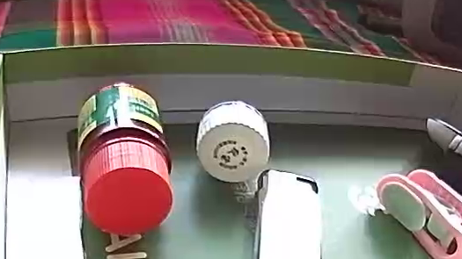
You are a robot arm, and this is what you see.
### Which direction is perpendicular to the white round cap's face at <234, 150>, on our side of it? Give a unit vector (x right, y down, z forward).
[0.03, 0.40, -0.92]

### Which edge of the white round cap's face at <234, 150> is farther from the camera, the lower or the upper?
The lower edge.

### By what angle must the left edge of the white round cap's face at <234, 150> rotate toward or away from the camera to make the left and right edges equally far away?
Turn it 2° away from the camera.

